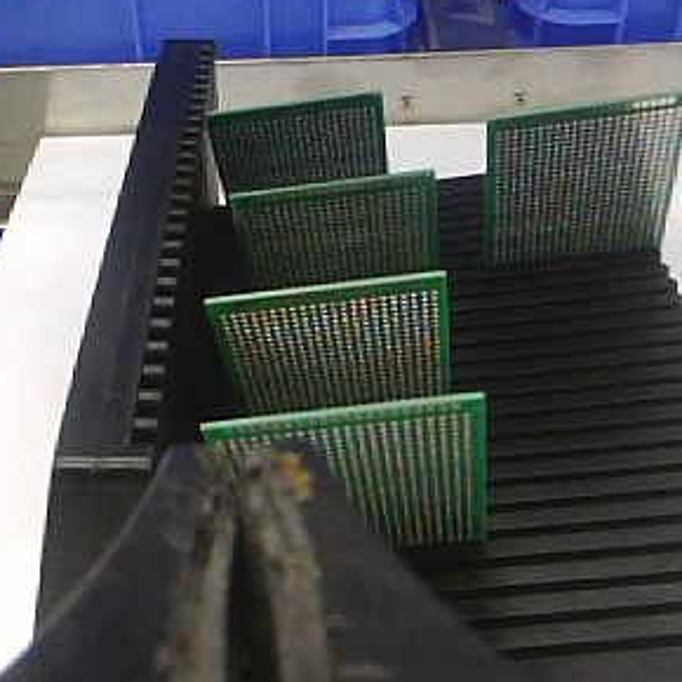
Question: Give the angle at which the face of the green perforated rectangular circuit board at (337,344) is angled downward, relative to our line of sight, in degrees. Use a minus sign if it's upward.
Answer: 50

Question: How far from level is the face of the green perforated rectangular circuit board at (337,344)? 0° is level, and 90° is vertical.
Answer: 75°

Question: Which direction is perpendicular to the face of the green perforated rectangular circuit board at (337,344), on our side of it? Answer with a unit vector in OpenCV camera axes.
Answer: [0.14, 0.76, -0.64]

